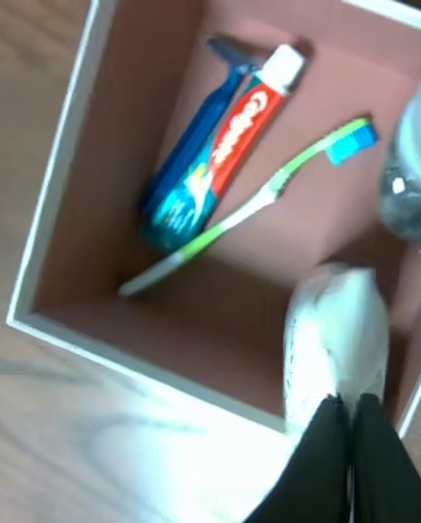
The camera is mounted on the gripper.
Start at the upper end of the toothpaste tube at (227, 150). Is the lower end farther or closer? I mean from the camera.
farther
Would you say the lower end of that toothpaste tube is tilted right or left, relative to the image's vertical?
left
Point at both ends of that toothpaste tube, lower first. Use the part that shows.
(160, 249) and (295, 50)
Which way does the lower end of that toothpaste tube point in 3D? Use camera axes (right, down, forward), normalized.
x=-0.52, y=0.76, z=0.40
